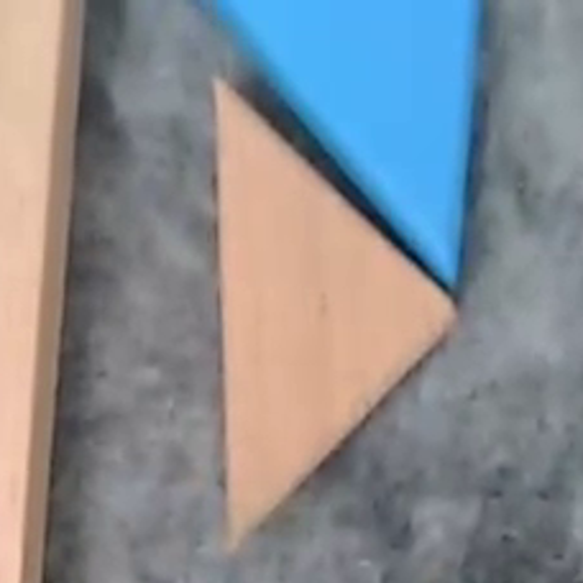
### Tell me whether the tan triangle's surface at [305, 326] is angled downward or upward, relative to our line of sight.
Upward.

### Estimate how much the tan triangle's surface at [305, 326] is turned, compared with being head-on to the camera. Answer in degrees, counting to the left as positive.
-2

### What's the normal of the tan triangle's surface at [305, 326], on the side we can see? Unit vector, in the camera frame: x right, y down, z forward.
[0.02, -0.21, -0.98]

